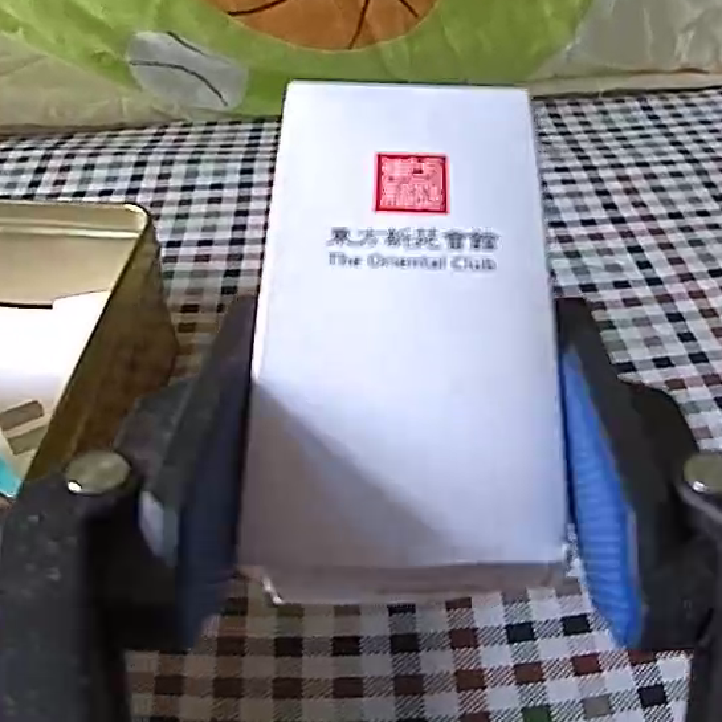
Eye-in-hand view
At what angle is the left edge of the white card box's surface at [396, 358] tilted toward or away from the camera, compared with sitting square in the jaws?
2 degrees toward the camera
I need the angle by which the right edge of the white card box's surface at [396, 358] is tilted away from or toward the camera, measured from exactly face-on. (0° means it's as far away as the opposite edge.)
2 degrees away from the camera
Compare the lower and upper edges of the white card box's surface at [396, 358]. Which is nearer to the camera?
the lower edge
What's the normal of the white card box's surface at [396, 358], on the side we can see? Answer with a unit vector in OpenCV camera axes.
[-0.01, -0.34, -0.94]
